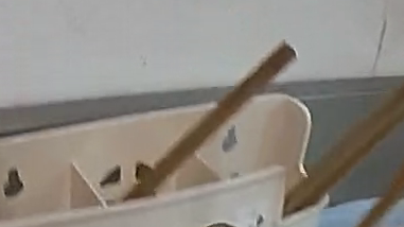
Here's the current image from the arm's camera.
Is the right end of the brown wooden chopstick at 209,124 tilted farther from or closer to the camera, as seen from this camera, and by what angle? Closer by 23 degrees.
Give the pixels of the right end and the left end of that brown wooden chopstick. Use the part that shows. 291,47 and 128,202
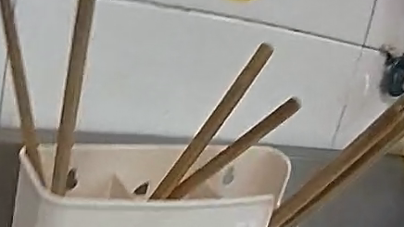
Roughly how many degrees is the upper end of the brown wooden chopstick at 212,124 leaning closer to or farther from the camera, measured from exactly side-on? Closer by 6 degrees.
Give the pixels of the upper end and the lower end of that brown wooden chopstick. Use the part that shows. 269,44 and 153,202
